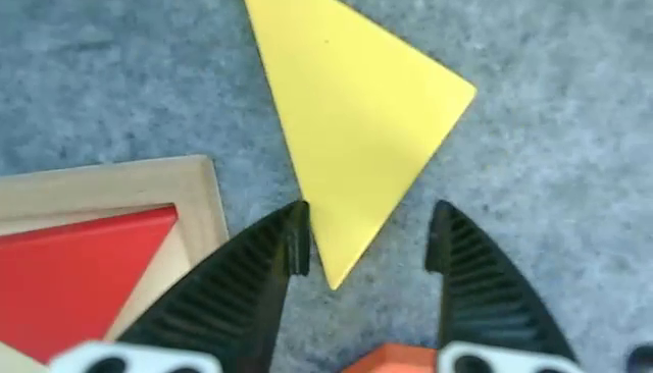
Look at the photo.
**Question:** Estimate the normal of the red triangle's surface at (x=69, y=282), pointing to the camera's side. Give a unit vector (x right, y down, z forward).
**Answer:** x=-0.09, y=0.38, z=-0.92

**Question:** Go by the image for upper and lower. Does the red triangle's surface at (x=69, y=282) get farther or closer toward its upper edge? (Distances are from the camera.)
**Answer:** Closer

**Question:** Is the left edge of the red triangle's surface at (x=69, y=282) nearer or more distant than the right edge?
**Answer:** More distant

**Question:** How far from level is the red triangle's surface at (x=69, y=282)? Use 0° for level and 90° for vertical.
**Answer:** 1 degree

